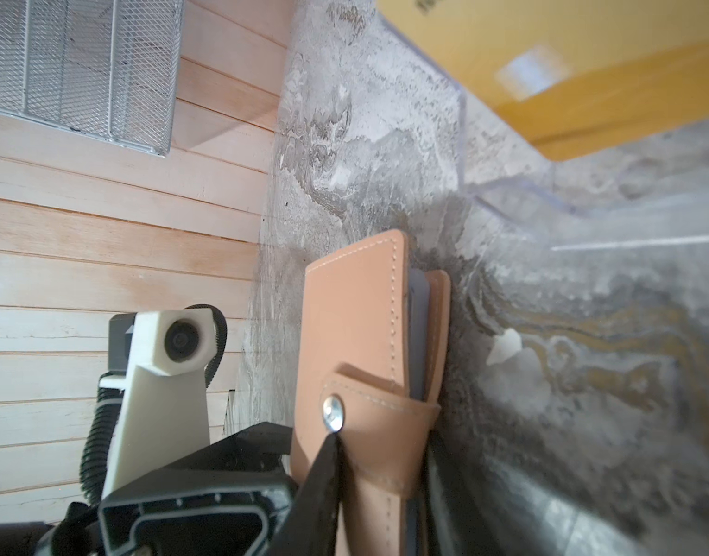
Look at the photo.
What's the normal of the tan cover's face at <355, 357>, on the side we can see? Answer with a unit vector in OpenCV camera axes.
[-0.78, -0.24, -0.58]
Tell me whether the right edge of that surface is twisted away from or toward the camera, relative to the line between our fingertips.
toward the camera
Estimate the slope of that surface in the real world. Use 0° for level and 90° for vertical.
14 degrees
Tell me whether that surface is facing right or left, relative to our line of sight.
left
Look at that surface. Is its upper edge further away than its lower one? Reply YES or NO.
YES
